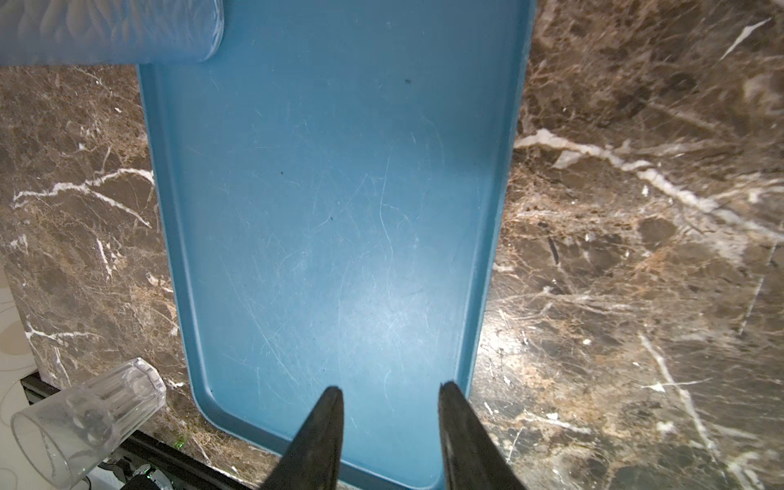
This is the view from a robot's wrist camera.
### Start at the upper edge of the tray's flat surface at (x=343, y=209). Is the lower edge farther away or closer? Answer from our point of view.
Farther away

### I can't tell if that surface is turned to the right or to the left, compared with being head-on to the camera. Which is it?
To the left

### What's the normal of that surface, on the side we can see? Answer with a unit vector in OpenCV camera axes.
x=-0.29, y=0.27, z=-0.92

